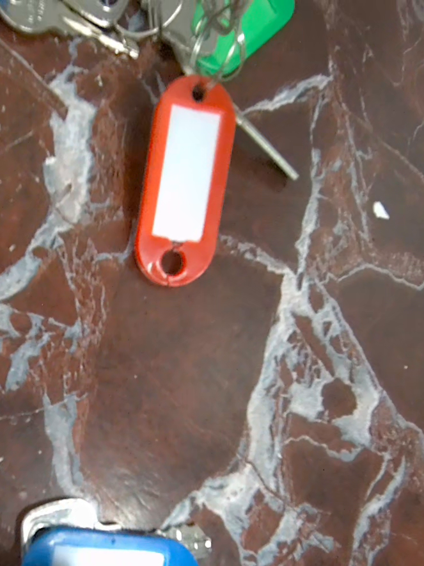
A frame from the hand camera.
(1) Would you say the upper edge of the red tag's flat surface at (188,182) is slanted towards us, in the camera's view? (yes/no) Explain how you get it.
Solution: Normal (right, down, forward): x=0.51, y=-0.08, z=-0.86
Result: no
